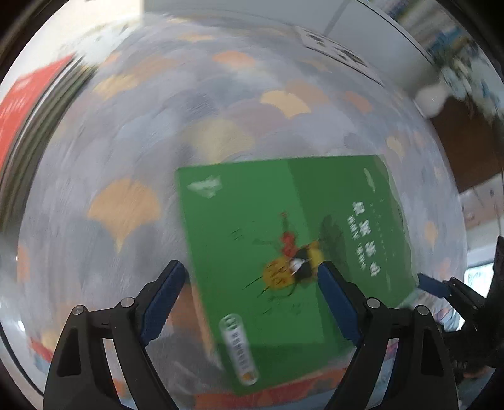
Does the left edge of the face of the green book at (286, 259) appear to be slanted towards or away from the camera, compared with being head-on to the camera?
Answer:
Towards
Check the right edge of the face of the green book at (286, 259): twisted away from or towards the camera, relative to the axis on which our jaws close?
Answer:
Away
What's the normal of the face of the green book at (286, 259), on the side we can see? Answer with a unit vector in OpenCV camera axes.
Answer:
[0.25, -0.30, -0.92]
